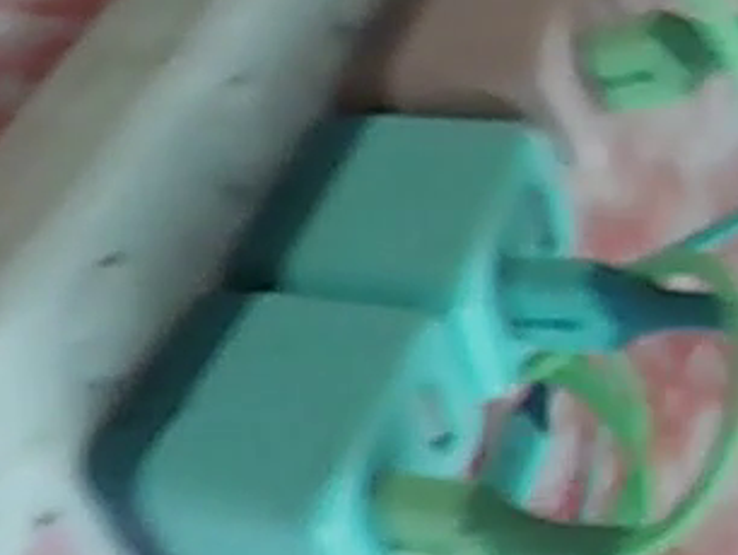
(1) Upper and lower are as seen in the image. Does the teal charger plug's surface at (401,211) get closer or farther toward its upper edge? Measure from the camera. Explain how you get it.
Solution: Normal (right, down, forward): [-0.31, -0.71, -0.63]
Result: farther
